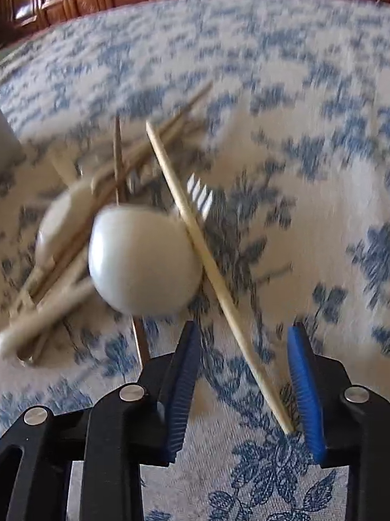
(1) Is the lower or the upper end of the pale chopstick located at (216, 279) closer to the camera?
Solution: The lower end.
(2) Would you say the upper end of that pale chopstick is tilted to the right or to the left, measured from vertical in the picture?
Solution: To the left.
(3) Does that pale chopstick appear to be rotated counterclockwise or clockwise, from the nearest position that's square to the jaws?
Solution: Counterclockwise.
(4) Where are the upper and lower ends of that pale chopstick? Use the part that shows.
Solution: (149, 121) and (289, 435)
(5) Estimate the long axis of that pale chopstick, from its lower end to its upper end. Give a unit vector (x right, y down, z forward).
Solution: (-0.35, -0.83, 0.44)
